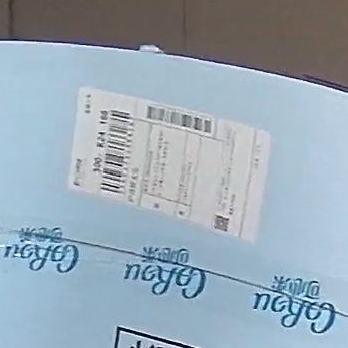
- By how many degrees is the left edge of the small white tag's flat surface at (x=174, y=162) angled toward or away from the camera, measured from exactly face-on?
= 11° away from the camera.
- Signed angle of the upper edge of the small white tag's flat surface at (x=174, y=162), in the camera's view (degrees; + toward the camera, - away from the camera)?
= -7
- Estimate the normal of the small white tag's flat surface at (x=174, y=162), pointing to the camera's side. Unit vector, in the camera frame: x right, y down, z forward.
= (-0.19, -0.10, -0.98)
